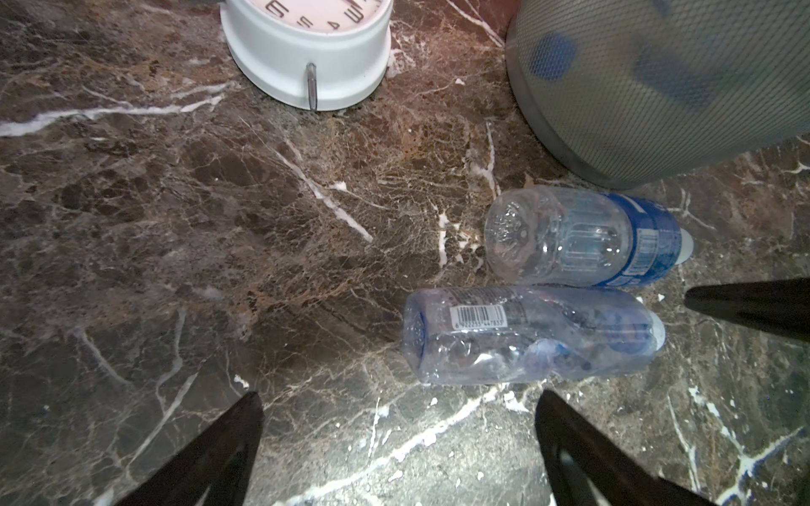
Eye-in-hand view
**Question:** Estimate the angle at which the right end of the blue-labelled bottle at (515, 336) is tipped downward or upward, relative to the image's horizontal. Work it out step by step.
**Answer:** Ends: right (664, 329); left (403, 341)
Result: up by 3°

